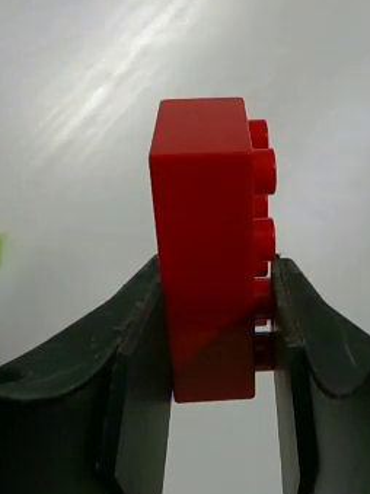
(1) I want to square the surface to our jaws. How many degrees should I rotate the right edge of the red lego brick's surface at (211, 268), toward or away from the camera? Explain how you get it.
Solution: Normal (right, down, forward): [-0.02, 0.54, -0.84]
Line between the fingertips: [0.99, 0.00, -0.11]
Result: Turn it toward the camera by 4°
